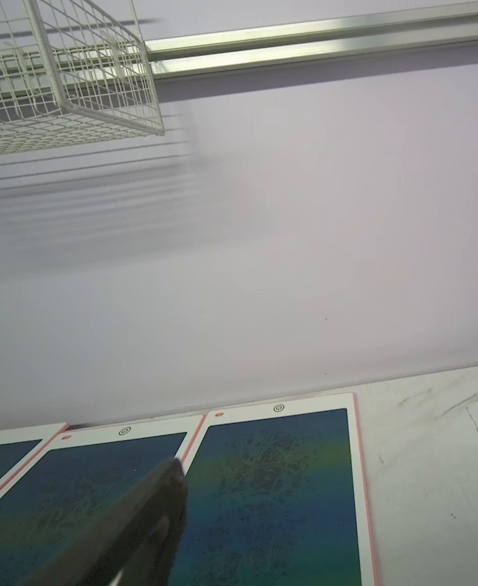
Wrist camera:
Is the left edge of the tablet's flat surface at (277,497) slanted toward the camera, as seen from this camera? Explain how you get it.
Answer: Normal (right, down, forward): [-0.19, -0.94, -0.27]
Result: No.
